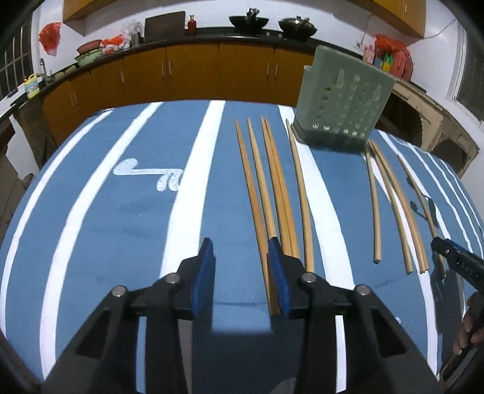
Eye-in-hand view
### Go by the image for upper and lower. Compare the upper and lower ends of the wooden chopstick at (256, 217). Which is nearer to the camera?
The lower end.

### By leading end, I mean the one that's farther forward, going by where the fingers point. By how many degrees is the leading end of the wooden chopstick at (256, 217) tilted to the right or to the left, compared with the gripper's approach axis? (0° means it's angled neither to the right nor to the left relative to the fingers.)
To the left by 8°.

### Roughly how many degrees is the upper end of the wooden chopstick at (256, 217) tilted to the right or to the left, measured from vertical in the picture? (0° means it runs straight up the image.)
To the left by 11°.

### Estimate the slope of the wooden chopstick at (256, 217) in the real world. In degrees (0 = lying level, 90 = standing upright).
1°.

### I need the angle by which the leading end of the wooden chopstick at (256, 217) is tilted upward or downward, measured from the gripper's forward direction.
Upward by 35°.

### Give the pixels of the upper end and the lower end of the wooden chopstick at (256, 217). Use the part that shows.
(236, 119) and (274, 315)

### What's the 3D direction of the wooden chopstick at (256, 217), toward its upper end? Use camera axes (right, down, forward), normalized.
[-0.12, -0.76, 0.64]

